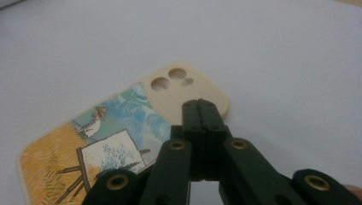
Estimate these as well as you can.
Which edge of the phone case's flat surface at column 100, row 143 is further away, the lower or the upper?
Upper

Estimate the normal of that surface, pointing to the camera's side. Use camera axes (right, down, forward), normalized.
(-0.03, -0.59, -0.81)

